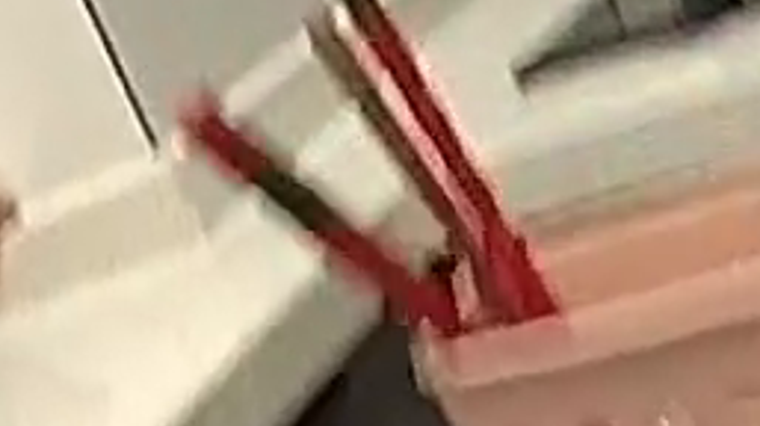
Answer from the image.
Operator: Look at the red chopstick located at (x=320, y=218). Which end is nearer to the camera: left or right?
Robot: left
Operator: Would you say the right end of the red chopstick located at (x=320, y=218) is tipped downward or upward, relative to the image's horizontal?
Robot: down
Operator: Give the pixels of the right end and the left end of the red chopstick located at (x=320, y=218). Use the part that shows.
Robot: (x=458, y=331) and (x=183, y=106)
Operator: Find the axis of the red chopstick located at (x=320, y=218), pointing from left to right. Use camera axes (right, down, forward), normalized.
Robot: [0.69, 0.58, 0.43]
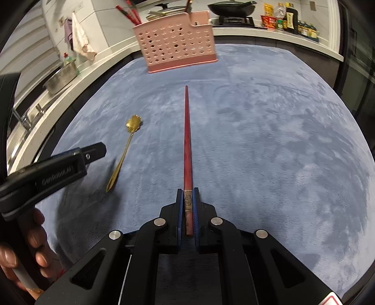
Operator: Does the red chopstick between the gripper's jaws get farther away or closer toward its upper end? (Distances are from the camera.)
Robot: farther away
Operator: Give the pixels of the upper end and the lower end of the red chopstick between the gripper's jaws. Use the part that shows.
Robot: (x=186, y=85) and (x=188, y=235)
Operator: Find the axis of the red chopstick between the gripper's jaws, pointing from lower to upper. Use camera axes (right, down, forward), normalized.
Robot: [-0.01, -0.77, 0.64]
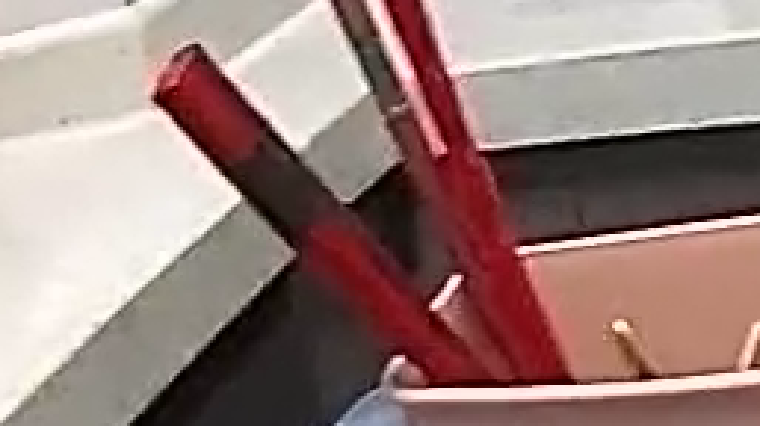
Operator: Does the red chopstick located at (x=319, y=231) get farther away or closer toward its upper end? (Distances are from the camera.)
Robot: closer
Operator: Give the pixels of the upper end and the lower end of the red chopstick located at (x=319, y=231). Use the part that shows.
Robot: (x=168, y=59) and (x=476, y=401)
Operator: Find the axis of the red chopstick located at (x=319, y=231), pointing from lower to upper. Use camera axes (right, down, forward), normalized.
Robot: [-0.59, -0.65, -0.47]
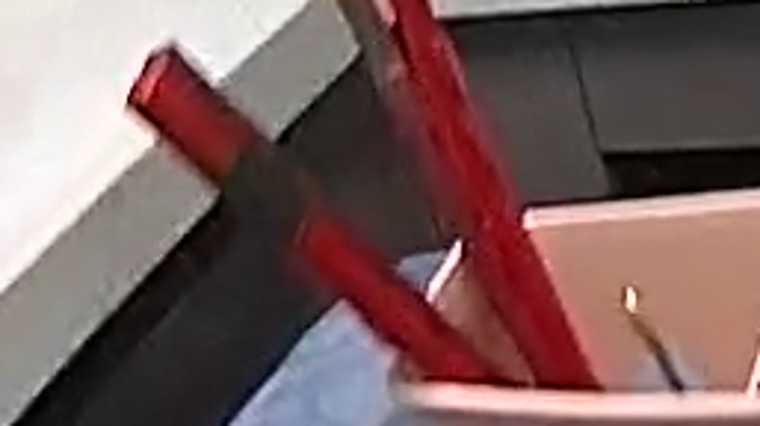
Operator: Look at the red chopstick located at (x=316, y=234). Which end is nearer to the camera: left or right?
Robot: left
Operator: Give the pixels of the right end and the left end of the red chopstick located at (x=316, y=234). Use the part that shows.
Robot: (x=494, y=401) and (x=143, y=64)
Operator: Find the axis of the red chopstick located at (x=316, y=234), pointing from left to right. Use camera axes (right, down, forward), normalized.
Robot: [0.60, 0.58, 0.55]
